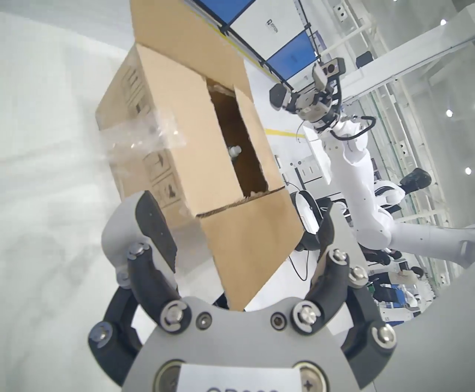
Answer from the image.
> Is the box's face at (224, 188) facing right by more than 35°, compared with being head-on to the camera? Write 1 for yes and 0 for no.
1
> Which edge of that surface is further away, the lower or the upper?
The upper edge
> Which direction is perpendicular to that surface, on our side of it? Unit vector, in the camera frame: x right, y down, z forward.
[0.74, -0.30, -0.60]
